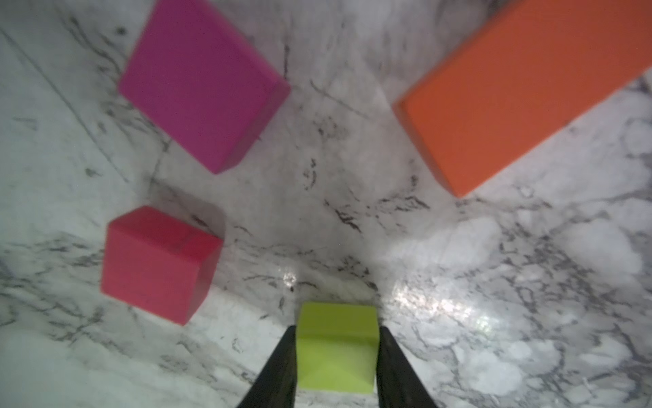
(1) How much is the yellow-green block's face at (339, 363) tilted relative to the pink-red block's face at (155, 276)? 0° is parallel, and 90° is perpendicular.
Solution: 4 degrees
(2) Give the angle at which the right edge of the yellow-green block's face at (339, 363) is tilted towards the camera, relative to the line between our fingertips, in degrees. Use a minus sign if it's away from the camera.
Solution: 1
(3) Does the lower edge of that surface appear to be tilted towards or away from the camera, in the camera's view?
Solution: Away
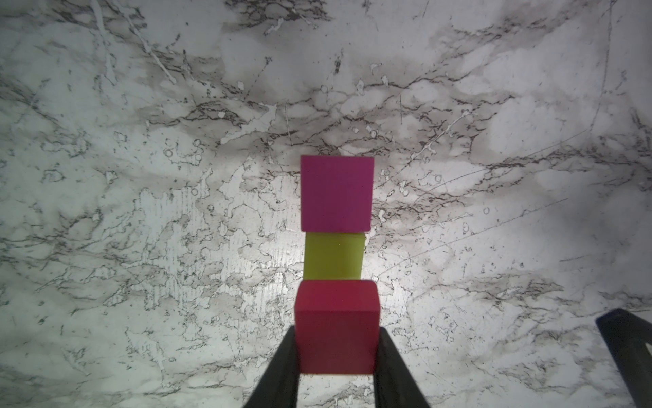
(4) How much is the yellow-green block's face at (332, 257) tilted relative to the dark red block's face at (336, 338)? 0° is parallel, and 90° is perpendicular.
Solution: 9 degrees
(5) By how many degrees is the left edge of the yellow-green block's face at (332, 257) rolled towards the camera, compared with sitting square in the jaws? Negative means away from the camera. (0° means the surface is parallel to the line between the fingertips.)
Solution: 4
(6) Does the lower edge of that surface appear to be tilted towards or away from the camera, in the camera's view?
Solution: Away
